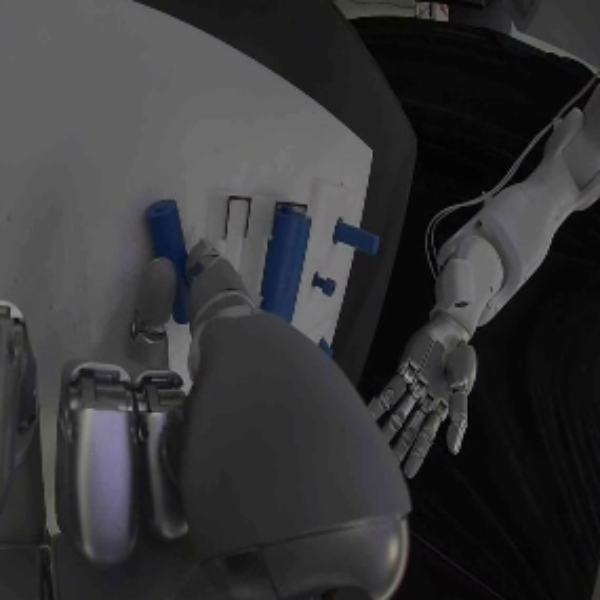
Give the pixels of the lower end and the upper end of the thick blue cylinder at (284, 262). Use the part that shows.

(273, 315) and (295, 207)

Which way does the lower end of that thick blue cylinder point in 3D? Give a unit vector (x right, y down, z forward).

x=-0.28, y=0.93, z=0.25

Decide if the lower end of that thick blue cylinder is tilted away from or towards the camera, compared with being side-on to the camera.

away

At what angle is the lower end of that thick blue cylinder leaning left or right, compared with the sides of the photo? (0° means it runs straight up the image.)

left by 12°

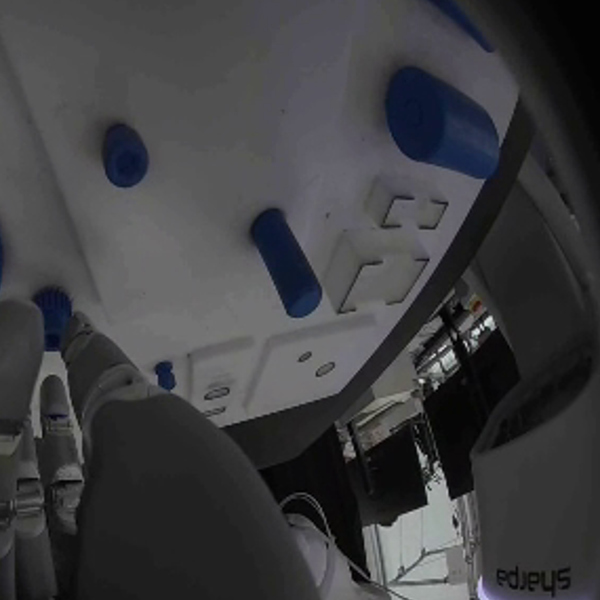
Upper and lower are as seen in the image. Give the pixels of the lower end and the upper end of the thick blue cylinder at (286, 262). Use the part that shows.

(309, 313) and (261, 212)

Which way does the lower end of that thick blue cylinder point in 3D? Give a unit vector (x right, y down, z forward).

x=0.42, y=0.80, z=-0.43

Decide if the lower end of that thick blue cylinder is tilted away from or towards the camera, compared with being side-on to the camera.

towards

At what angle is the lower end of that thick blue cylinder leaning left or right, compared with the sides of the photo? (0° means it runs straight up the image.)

right by 26°

